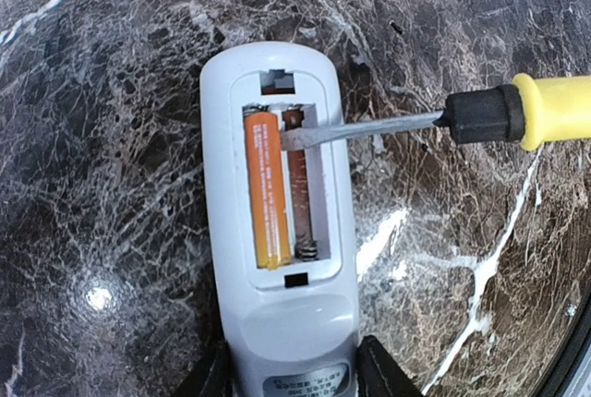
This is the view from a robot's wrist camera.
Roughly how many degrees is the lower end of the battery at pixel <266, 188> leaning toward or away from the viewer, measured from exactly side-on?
3 degrees toward
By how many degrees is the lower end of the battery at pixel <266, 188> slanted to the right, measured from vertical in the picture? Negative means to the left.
4
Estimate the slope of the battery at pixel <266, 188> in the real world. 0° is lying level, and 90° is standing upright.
0 degrees
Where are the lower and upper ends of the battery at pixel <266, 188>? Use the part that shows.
<273, 269> and <261, 107>
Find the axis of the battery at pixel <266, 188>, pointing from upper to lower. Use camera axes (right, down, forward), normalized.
x=0.08, y=1.00, z=-0.01
